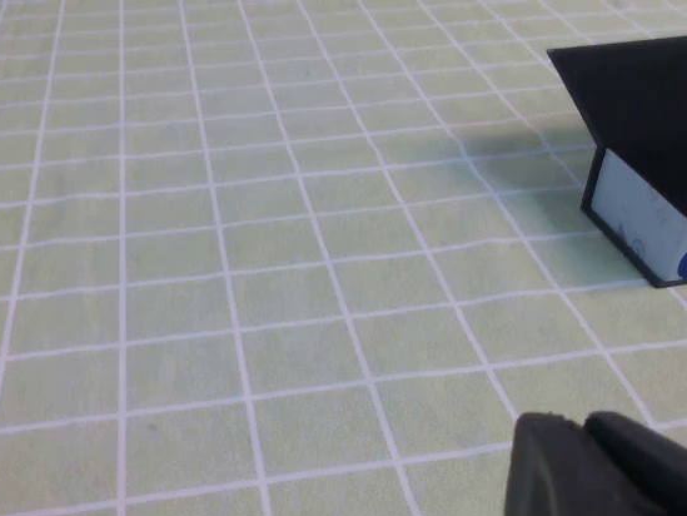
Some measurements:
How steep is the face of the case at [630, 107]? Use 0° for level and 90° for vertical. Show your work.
Normal (right, down, forward): (-0.14, -0.61, -0.78)
Up: (0.03, -0.80, -0.59)
Result: 18°

